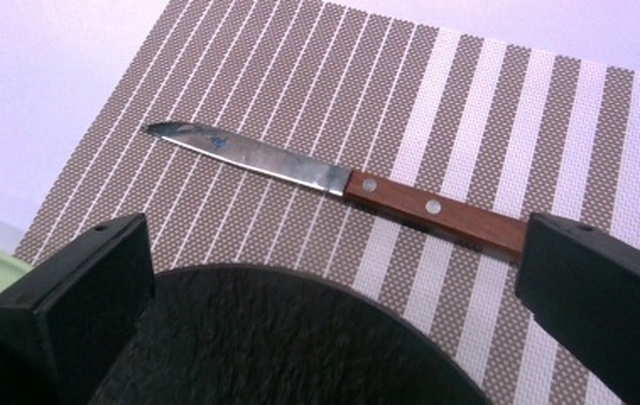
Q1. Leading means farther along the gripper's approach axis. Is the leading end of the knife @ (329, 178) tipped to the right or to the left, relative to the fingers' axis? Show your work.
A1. Ends: left (145, 122); right (526, 239)
Axis, right to left (right, down, forward): (-0.92, -0.30, 0.24)
Fingers: (-0.06, -0.31, 0.95)
Result: To the left

